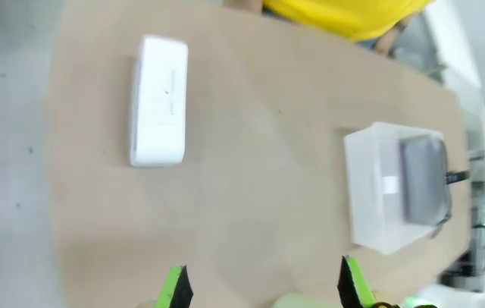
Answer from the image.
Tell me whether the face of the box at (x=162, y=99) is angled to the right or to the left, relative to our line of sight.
right
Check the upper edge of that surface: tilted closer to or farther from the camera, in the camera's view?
farther
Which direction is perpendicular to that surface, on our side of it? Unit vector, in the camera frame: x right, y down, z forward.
x=0.43, y=-0.15, z=-0.89
